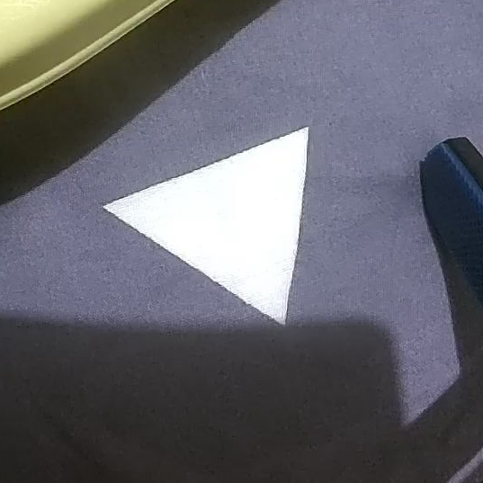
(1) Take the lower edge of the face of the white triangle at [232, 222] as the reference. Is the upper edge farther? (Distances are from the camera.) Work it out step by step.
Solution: Normal (right, down, forward): x=0.19, y=-0.17, z=-0.97
Result: Yes
